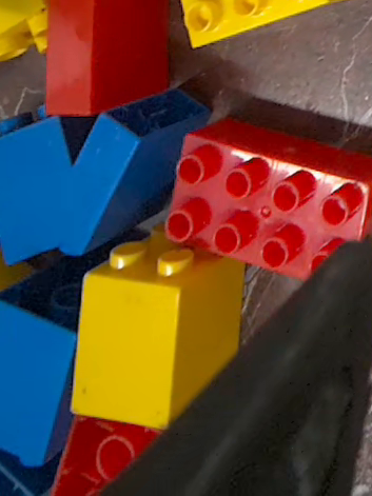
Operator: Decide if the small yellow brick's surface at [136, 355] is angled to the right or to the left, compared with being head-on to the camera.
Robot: Left.
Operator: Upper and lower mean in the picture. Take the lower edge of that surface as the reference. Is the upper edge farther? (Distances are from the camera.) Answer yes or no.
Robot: No.
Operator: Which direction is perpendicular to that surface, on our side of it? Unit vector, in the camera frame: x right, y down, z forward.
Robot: x=-0.57, y=0.32, z=-0.76
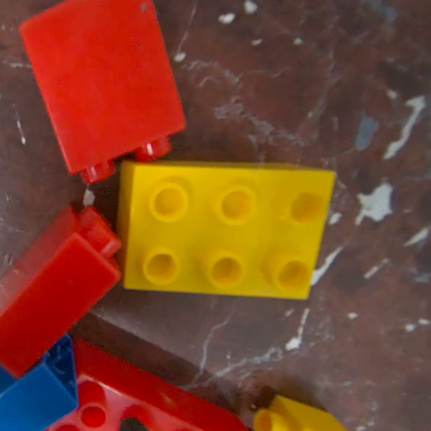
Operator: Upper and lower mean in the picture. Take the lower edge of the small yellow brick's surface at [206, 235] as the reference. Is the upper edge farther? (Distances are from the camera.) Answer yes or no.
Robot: No.
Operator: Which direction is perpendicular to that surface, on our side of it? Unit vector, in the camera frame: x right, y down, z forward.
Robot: x=0.37, y=0.21, z=-0.90
